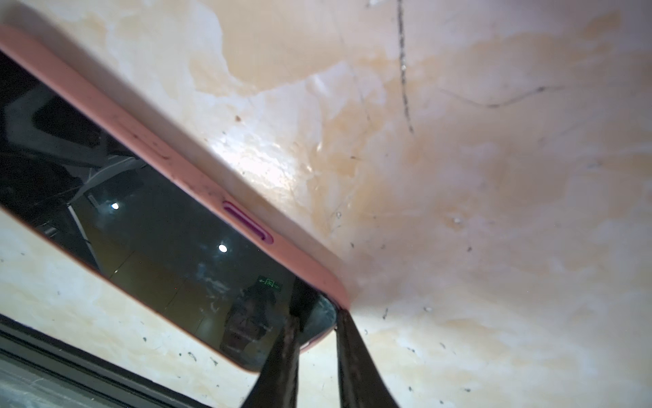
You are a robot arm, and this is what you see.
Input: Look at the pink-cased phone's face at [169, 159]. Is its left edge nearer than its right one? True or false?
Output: True.
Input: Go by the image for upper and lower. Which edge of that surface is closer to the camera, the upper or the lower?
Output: The lower edge.
